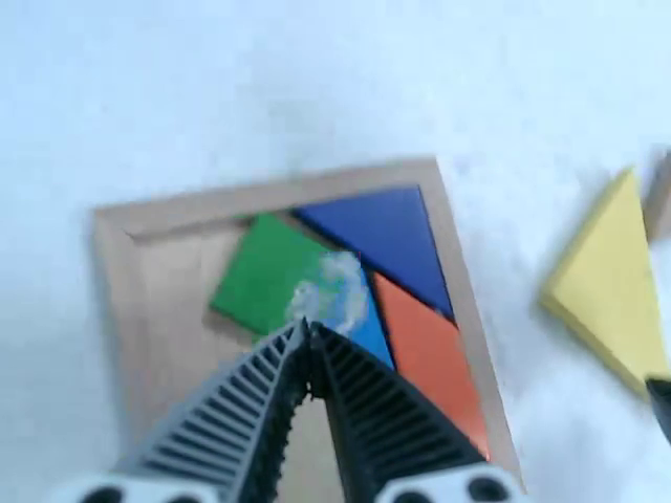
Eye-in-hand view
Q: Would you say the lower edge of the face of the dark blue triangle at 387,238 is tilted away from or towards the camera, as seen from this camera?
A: towards
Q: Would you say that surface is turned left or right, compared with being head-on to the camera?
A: right
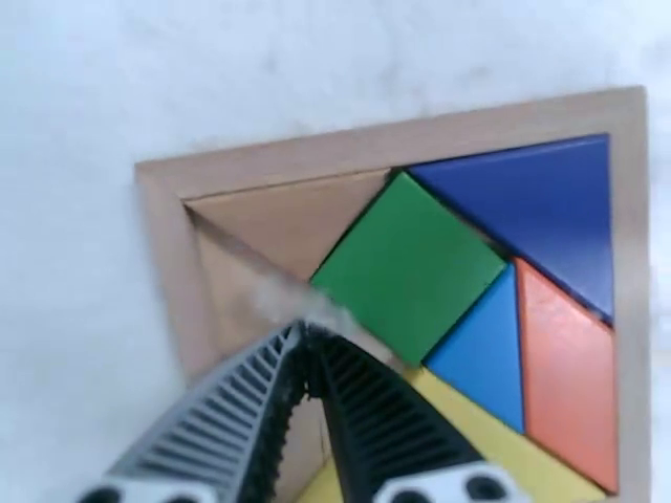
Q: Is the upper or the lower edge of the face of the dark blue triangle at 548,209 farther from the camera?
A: lower
